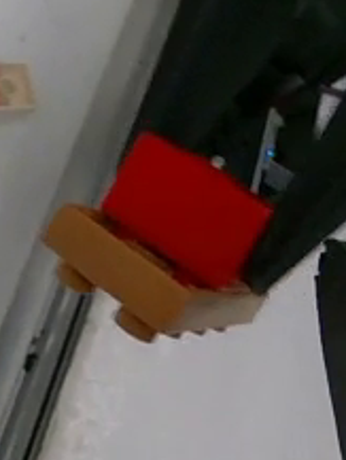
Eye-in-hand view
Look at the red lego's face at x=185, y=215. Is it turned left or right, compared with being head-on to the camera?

Left

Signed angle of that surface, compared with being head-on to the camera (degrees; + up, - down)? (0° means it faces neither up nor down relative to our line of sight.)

6

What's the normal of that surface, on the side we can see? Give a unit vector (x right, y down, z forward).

(-0.28, -0.08, -0.96)

